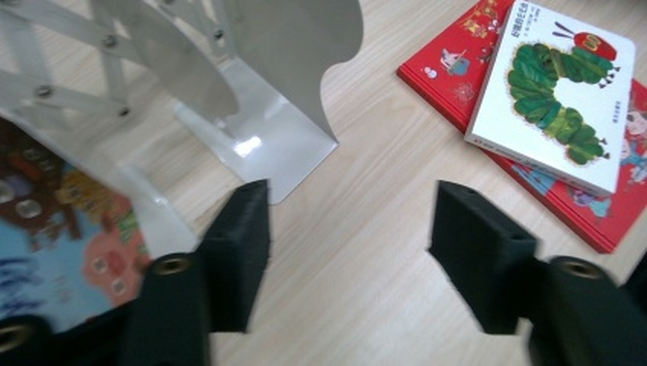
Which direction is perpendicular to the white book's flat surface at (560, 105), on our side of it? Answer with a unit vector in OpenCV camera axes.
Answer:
(0.05, -0.33, -0.94)
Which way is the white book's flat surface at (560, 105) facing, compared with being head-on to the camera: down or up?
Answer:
up
